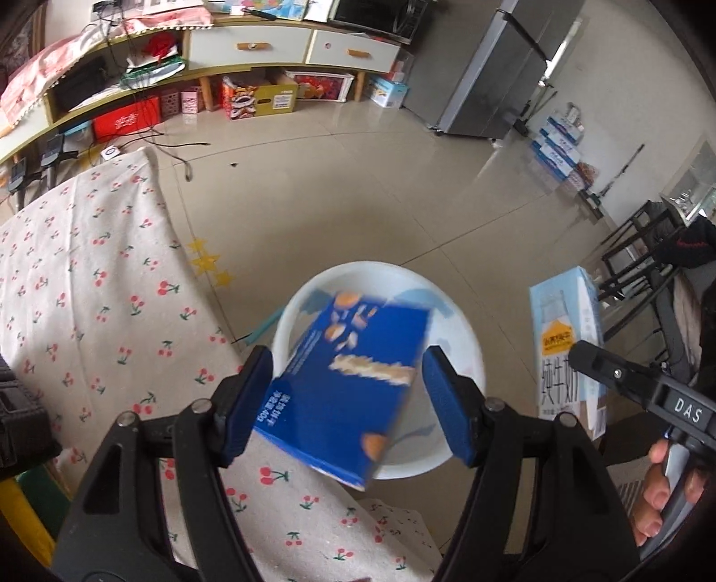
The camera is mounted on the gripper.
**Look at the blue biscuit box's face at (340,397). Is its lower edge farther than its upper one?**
No

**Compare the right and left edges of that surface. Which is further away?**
Left

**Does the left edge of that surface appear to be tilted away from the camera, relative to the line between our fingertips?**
Yes

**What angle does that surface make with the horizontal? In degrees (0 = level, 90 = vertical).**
24 deg

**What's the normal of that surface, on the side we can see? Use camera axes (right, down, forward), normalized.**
[-0.10, -0.56, -0.82]

